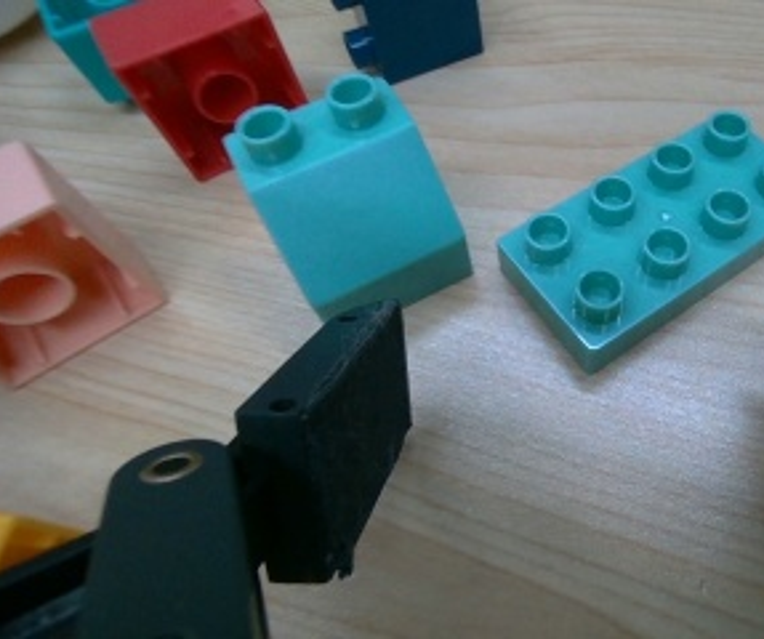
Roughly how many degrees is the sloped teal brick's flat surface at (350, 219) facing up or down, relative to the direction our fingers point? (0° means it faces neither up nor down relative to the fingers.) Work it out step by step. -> Normal (right, down, forward): x=0.08, y=0.20, z=-0.98
Fingers: x=0.27, y=-0.31, z=0.91
Result: 6 degrees up
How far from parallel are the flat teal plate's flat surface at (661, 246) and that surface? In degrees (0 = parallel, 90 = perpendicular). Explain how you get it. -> Normal (right, down, forward): x=-0.23, y=-0.46, z=-0.86
Other normal: x=0.08, y=0.20, z=-0.98
Result: 44 degrees
